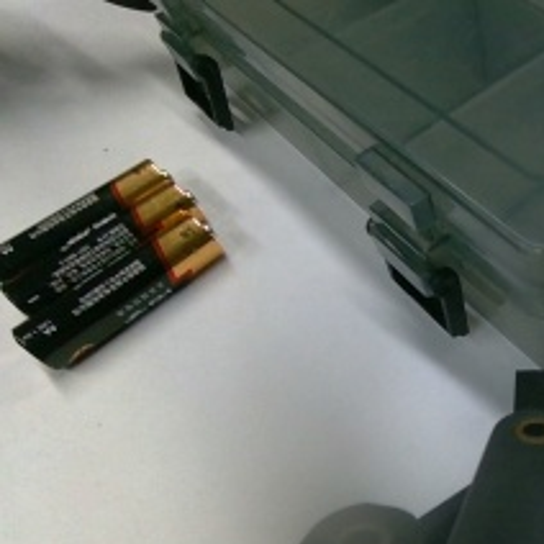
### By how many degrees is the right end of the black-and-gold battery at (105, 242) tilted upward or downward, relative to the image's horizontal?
Upward by 32 degrees.

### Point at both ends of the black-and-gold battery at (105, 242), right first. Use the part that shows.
(187, 191) and (10, 301)

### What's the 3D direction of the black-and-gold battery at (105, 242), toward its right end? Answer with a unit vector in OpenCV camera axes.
(0.76, -0.63, 0.15)

